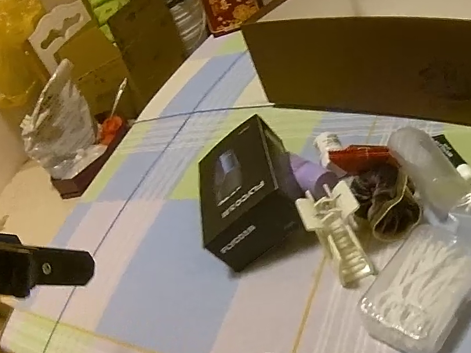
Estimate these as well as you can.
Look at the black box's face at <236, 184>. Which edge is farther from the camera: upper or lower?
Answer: upper
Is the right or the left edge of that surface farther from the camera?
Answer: left
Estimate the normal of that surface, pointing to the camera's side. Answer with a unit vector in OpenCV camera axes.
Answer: [-0.66, -0.58, -0.48]
